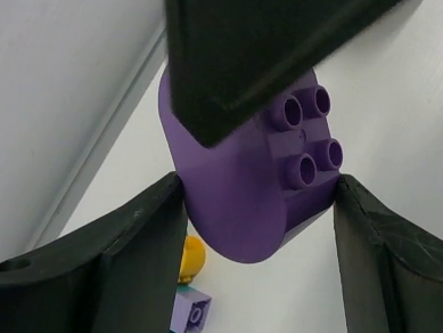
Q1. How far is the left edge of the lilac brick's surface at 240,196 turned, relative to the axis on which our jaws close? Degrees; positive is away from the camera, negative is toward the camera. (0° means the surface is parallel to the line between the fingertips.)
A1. 32

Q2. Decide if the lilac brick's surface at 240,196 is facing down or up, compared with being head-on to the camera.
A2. Down.

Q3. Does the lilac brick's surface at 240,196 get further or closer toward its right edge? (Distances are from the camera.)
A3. Closer.

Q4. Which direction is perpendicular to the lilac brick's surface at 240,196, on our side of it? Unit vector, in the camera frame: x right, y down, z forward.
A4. (-0.63, 0.35, -0.70)

